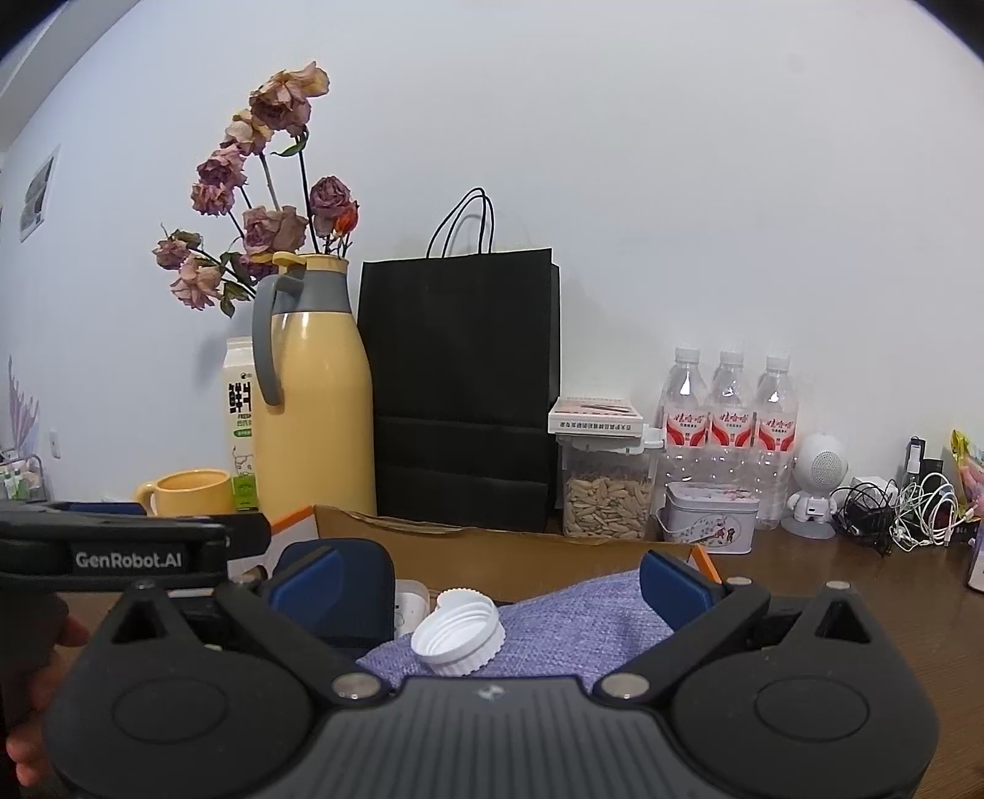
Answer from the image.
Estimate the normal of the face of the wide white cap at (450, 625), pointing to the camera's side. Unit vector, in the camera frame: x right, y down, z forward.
(-0.43, -0.89, -0.18)
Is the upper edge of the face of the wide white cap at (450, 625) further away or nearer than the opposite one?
further away
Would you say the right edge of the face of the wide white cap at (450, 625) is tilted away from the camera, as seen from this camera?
no
